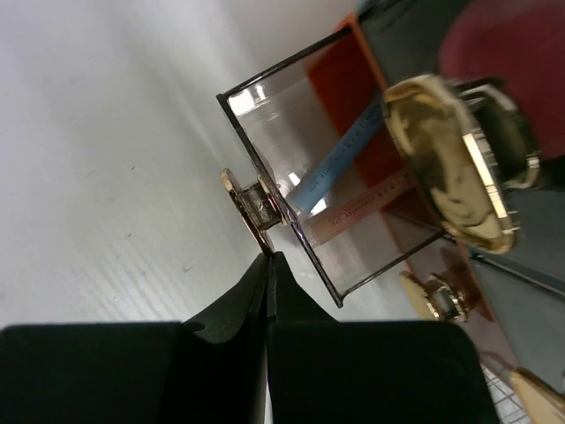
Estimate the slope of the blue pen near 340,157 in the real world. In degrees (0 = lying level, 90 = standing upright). 22 degrees
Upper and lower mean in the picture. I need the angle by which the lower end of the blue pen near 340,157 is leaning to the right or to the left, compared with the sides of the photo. 40 degrees left
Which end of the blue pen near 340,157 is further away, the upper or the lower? Lower
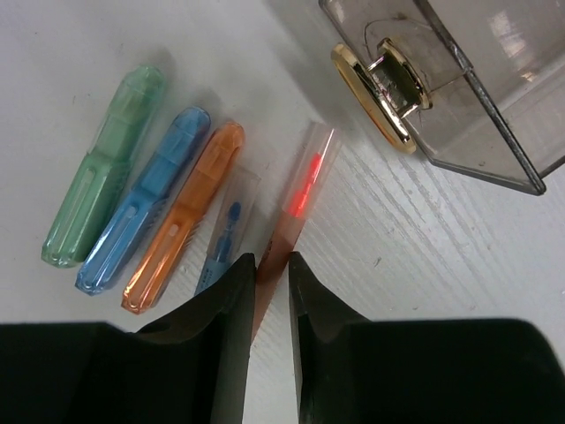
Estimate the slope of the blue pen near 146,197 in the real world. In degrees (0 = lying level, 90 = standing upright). 7 degrees
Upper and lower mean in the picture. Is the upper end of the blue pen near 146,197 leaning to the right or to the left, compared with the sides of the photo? Right
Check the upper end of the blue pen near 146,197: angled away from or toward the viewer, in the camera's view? Toward
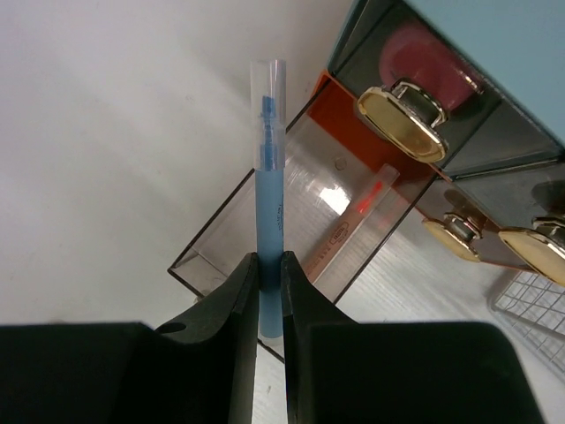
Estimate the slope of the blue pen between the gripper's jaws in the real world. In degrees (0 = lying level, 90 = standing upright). 14 degrees
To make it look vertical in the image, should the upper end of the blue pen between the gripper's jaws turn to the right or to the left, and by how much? 0 degrees
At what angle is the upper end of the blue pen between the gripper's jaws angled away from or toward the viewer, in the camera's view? 14 degrees toward
